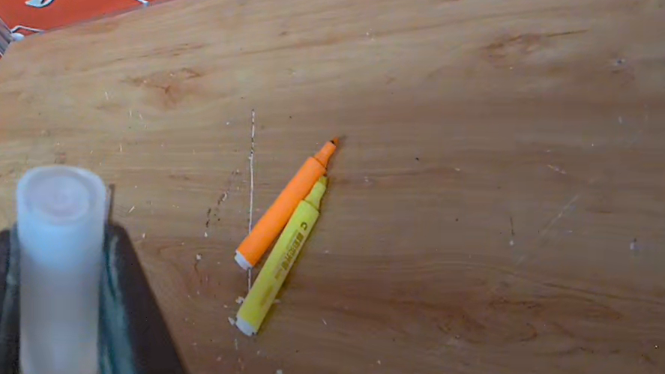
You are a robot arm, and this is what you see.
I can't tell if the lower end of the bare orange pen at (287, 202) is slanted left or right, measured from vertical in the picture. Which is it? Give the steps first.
Ends: lower (239, 266); upper (335, 140)
Result: Left.
